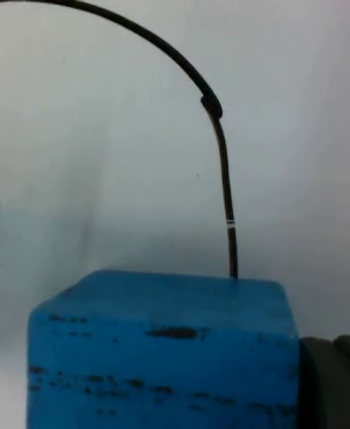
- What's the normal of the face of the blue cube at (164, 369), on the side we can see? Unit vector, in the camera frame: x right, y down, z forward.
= [-0.12, 0.01, -0.99]
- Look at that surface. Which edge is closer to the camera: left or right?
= Right
